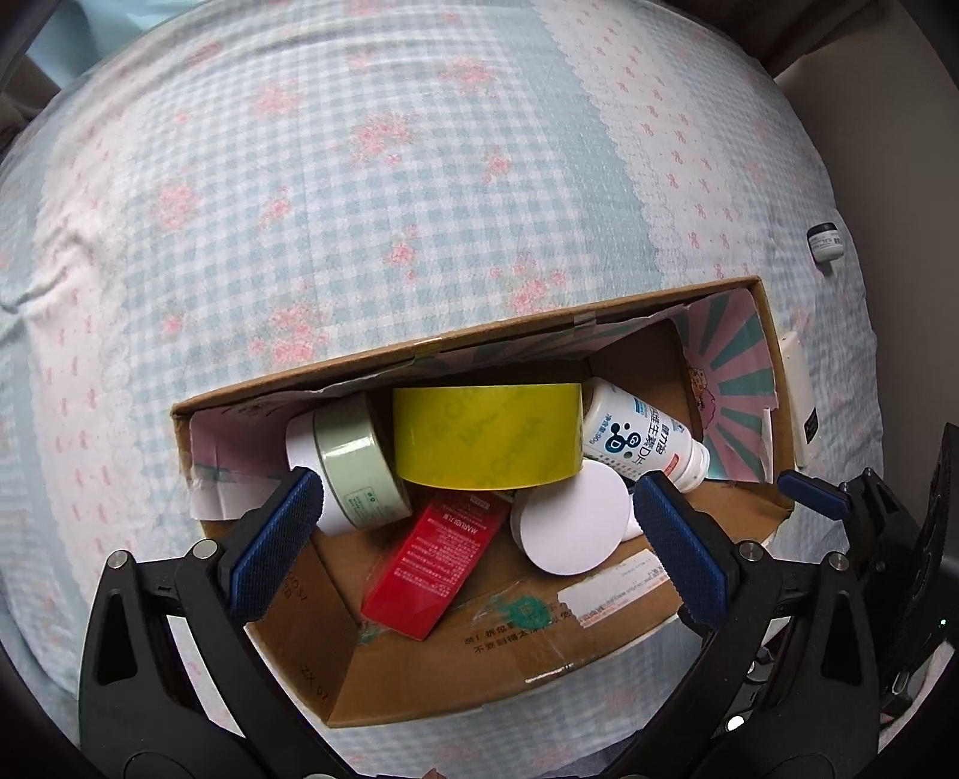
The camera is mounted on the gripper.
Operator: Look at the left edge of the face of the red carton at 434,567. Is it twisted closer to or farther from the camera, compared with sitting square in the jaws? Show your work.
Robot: Normal (right, down, forward): [0.29, -0.05, -0.96]
Line between the fingertips: [1.00, 0.01, 0.02]
Result: closer to the camera
